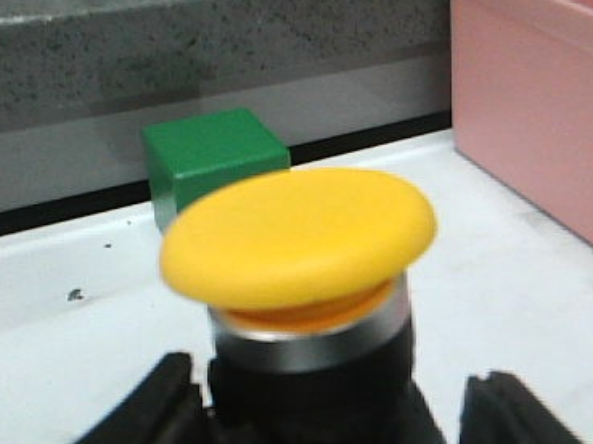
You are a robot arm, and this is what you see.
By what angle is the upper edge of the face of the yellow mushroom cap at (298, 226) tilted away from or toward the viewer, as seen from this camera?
65 deg away from the viewer
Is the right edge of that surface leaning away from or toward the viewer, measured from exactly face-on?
toward the viewer
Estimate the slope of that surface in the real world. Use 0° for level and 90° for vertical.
9 deg
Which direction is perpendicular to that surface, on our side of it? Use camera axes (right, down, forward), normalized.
(-0.13, -0.90, -0.42)
